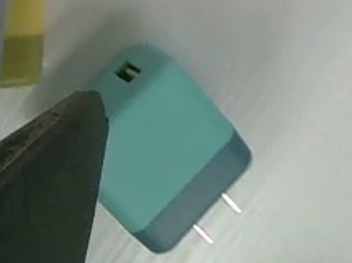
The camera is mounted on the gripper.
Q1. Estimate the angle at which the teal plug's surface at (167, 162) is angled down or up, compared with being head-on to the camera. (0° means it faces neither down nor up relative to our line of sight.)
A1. Down by 18°

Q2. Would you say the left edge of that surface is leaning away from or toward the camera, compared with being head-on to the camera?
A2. Toward

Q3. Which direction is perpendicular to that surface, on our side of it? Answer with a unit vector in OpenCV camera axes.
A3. [0.44, 0.24, -0.87]

